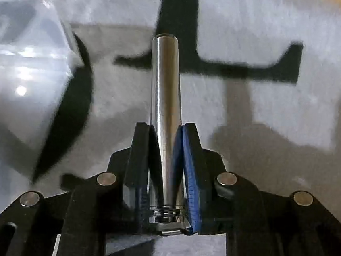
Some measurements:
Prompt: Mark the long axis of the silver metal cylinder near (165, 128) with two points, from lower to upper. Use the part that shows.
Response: (165, 222) and (166, 34)

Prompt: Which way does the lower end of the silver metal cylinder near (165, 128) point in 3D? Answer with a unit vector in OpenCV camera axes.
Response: x=0.01, y=0.92, z=-0.39

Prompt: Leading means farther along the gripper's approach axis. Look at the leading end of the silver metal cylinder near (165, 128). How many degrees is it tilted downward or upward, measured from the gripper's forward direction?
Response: up by 39°

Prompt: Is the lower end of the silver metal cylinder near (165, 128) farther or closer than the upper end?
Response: closer

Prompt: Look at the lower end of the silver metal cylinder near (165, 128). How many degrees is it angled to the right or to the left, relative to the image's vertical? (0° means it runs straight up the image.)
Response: 0°

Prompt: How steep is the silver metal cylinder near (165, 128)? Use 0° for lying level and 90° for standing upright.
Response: 3°

